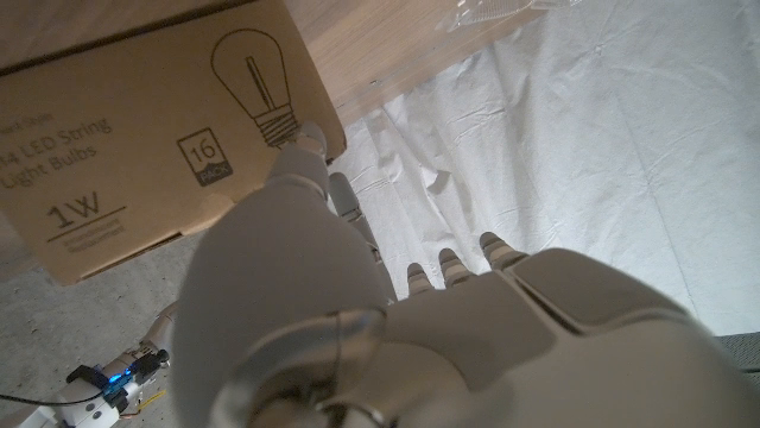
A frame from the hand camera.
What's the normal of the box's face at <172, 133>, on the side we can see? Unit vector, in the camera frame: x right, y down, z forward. x=0.28, y=0.12, z=-0.95
